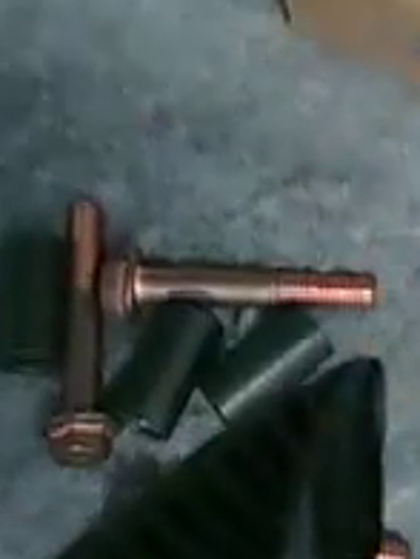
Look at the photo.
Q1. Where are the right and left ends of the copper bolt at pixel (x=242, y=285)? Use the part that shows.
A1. (x=378, y=290) and (x=100, y=280)

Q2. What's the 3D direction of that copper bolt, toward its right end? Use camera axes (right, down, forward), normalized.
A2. (0.99, 0.05, -0.09)

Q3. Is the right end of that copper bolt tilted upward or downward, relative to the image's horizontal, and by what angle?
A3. down by 2°

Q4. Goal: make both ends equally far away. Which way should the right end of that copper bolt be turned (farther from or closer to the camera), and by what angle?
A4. turn it farther from the camera by 4°

